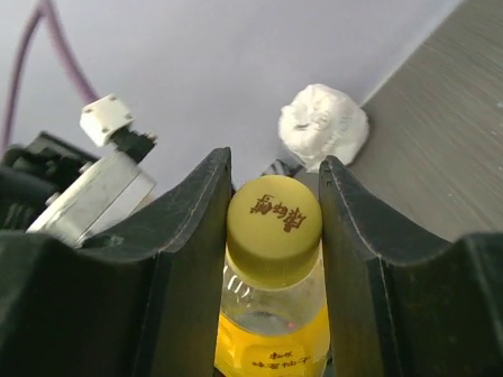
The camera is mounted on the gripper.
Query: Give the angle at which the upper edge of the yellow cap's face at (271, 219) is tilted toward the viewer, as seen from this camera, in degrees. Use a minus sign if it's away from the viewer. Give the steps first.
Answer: Normal (right, down, forward): x=0.00, y=-0.47, z=-0.88
Result: -24
